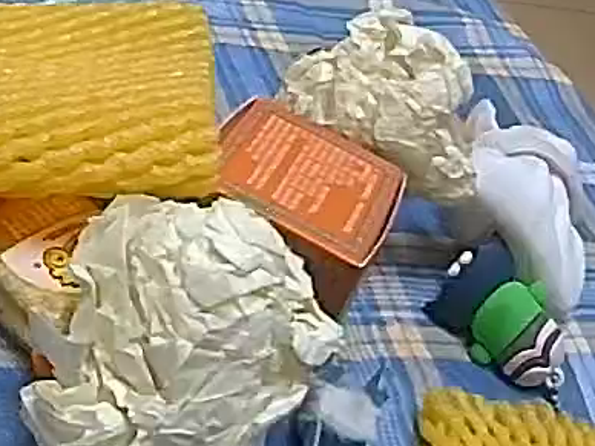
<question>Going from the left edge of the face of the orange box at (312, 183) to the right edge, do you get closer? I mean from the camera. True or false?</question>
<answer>False</answer>
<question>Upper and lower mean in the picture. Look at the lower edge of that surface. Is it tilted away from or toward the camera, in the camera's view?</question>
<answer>Toward the camera</answer>
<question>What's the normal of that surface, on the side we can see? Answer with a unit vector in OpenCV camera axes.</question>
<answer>[0.33, -0.70, -0.63]</answer>
